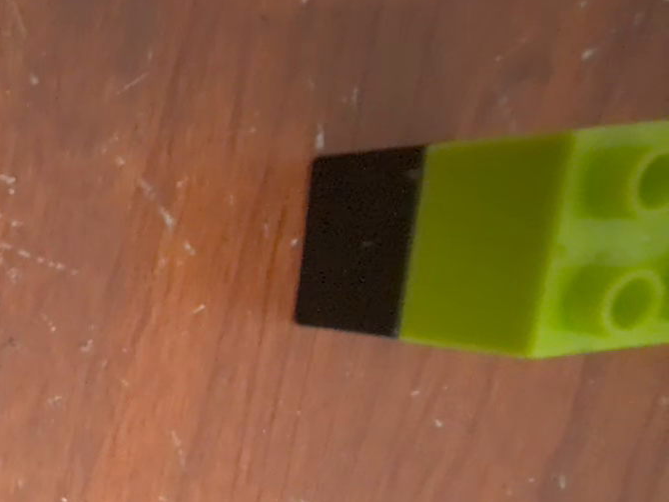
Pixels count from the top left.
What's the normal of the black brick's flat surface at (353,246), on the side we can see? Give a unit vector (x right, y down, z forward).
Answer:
x=-0.64, y=0.02, z=-0.77
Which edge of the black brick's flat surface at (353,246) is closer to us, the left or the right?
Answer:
right
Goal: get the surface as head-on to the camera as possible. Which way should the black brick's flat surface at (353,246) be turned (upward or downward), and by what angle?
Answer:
turn it 1 degree up
